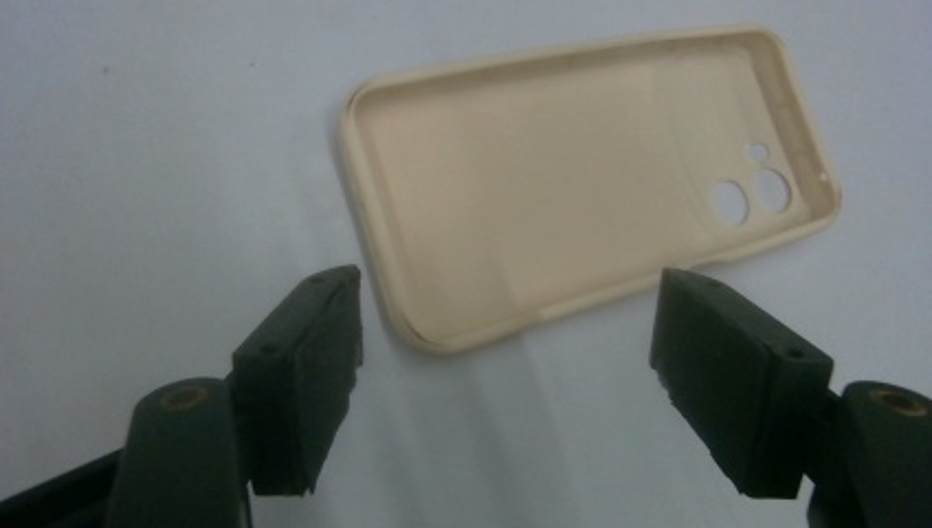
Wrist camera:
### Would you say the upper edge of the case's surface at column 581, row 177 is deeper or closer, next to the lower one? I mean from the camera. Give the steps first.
Normal (right, down, forward): (0.24, -0.15, -0.96)
Result: deeper

